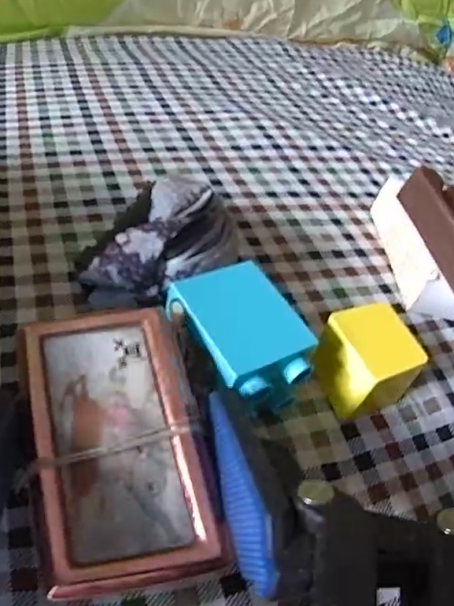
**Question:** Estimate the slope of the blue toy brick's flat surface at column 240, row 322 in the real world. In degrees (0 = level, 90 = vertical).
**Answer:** 1 degree

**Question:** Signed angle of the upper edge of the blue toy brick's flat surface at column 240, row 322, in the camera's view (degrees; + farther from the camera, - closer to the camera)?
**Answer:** 41

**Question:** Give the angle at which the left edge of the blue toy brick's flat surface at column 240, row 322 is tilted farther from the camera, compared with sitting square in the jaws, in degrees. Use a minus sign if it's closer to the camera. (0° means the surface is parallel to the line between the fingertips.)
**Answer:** -2

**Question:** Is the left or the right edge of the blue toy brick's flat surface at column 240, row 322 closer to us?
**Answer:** the left edge

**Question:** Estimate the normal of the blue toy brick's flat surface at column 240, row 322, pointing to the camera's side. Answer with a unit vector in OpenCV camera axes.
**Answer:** (0.21, -0.67, -0.71)

